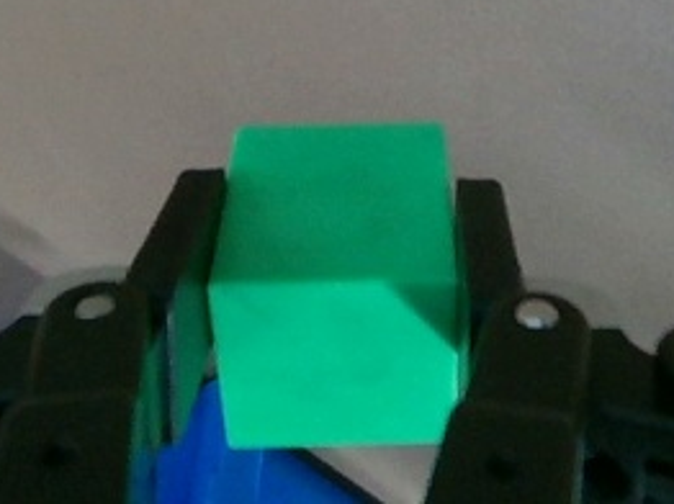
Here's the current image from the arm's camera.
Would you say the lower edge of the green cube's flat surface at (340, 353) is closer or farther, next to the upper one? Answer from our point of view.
farther
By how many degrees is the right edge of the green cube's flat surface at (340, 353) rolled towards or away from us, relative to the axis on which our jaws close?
1° towards us
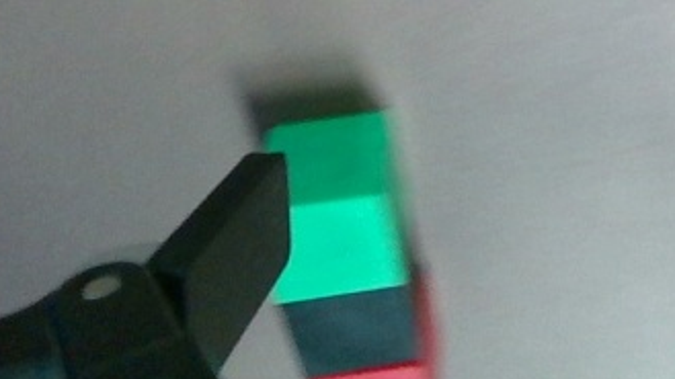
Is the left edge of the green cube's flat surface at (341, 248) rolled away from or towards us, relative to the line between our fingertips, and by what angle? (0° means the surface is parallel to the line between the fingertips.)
8° towards us
